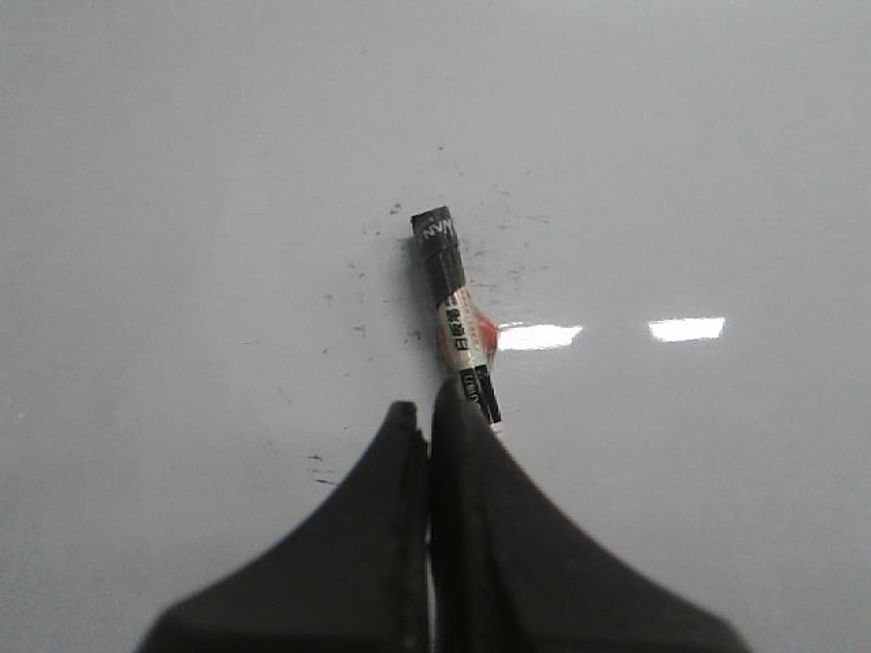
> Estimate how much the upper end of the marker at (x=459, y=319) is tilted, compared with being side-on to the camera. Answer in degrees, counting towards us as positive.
0
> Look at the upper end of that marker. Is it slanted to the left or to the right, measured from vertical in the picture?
Left
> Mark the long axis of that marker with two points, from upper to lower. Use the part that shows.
(x=428, y=210) and (x=491, y=430)
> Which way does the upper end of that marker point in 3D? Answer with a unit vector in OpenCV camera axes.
(-0.27, -0.96, 0.00)
